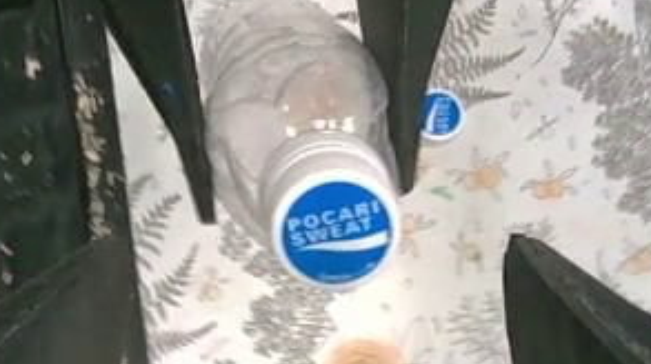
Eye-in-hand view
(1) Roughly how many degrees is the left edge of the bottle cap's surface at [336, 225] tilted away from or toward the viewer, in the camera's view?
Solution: 6° toward the viewer.
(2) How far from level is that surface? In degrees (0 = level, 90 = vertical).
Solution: 30°.
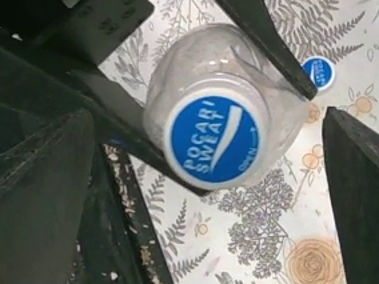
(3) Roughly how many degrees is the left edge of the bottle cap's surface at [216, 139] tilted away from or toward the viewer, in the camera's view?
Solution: 5° away from the viewer.
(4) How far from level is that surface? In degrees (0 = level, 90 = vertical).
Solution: 20°.
